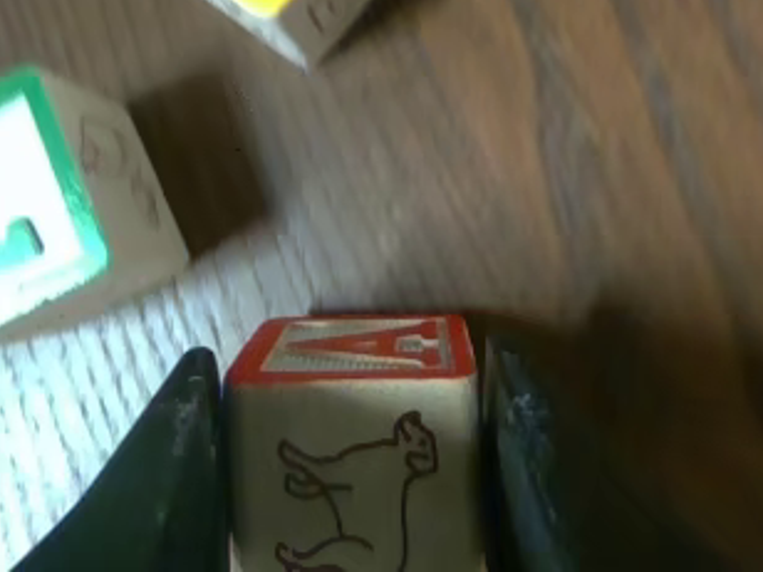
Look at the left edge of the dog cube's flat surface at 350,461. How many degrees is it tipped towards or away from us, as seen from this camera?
away from us by 3 deg
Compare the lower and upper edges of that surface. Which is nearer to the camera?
the upper edge
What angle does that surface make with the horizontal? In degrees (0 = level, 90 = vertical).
8 deg
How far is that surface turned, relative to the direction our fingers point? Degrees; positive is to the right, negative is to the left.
-4
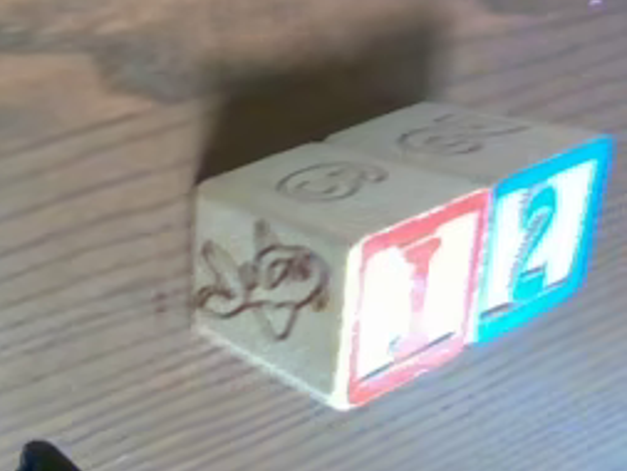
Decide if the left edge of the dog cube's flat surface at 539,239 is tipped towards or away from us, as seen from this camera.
towards us
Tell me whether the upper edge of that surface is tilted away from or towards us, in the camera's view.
towards us
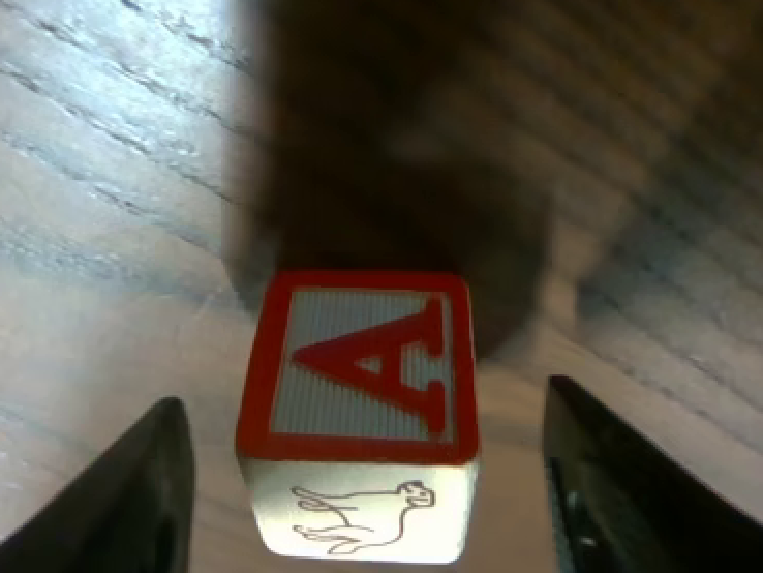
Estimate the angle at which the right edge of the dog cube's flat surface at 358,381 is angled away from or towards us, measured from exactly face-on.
towards us by 1 deg
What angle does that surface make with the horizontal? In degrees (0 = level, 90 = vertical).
86 deg
